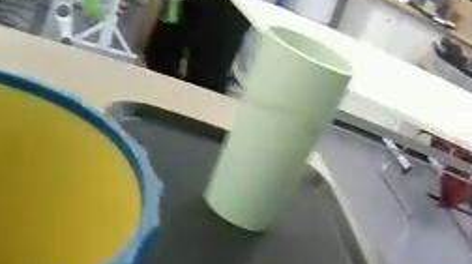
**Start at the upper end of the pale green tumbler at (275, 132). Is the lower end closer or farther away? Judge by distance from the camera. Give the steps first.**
Ends: lower (231, 223); upper (314, 39)
Axis, upper to lower (right, down, forward): (-0.38, 0.83, 0.40)
Result: Farther away.

